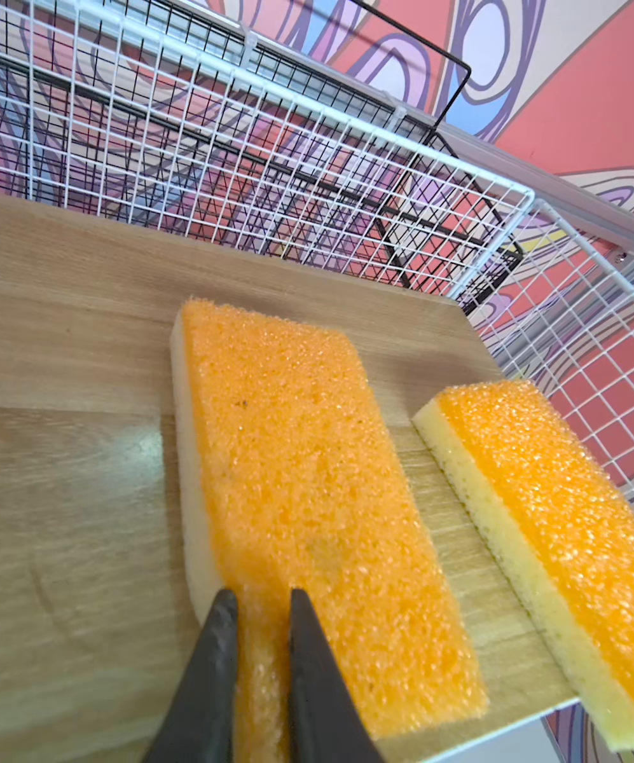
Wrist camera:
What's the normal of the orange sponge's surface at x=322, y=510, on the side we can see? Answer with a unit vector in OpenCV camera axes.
(0.52, -0.60, -0.61)
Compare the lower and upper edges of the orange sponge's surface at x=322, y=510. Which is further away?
upper
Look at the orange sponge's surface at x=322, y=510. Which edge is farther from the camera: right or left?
right
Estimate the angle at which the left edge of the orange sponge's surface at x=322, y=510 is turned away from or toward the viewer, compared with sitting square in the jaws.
toward by 25°
